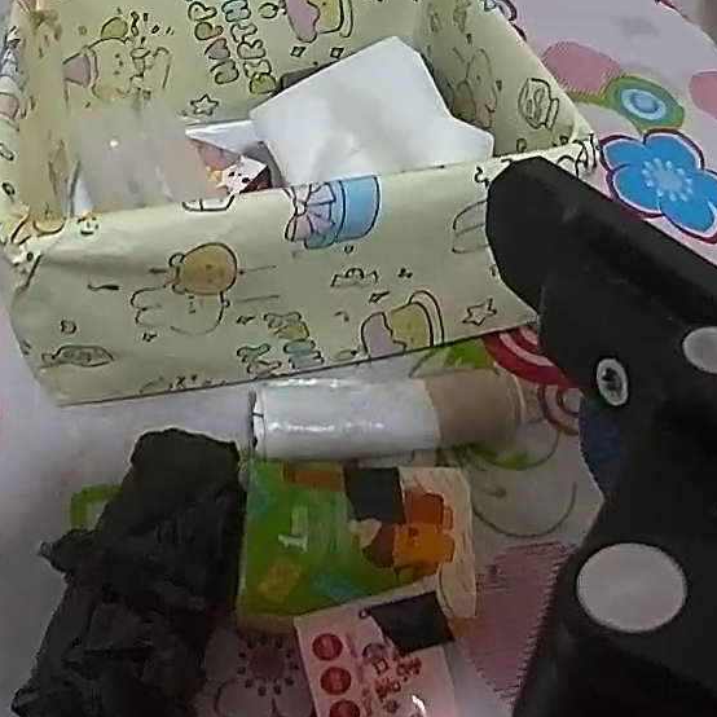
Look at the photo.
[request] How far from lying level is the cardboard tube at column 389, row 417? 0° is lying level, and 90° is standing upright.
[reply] 2°
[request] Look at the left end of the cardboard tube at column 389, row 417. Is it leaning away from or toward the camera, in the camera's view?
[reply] toward the camera
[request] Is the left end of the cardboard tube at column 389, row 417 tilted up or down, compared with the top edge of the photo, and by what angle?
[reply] 5° down
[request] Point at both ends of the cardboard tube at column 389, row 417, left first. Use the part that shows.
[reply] column 250, row 427 and column 528, row 401
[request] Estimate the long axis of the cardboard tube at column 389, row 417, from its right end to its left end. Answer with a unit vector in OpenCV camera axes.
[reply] [-0.98, 0.06, -0.20]
